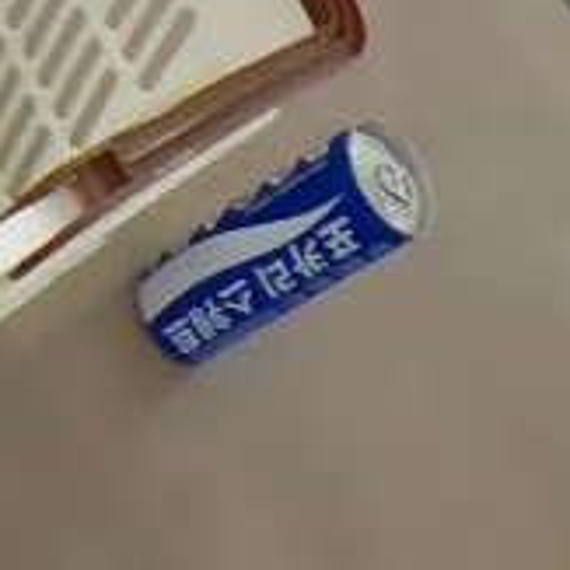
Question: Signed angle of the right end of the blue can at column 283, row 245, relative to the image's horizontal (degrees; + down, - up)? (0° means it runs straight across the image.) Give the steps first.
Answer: Ends: right column 417, row 160; left column 151, row 334
Result: -33

